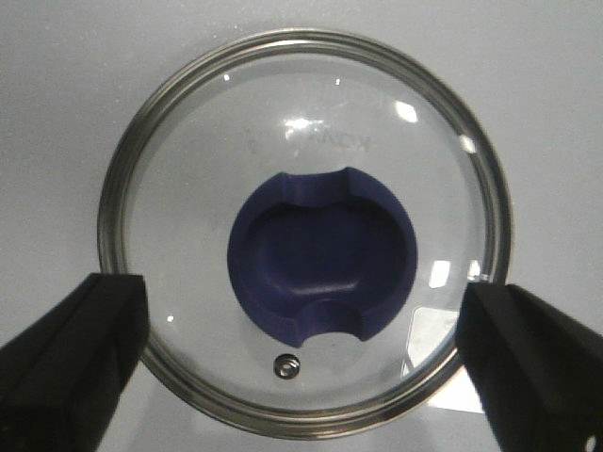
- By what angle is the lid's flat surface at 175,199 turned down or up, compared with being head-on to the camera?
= down by 3°
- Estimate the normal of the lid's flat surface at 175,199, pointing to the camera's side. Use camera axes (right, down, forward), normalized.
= (0.04, 0.10, -0.99)
